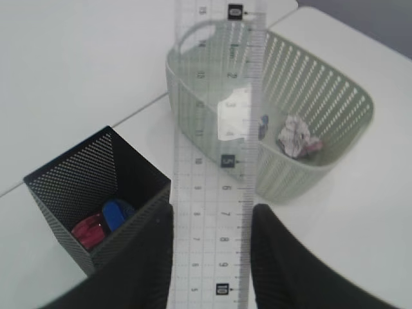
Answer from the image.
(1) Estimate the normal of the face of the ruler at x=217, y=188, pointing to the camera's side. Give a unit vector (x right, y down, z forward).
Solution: (0.03, 0.20, -0.98)
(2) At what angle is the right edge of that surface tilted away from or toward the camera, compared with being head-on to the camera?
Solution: 4 deg away
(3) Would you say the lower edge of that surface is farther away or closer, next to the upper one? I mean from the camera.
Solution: farther away
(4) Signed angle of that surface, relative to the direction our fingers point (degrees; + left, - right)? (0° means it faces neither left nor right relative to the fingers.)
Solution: -2
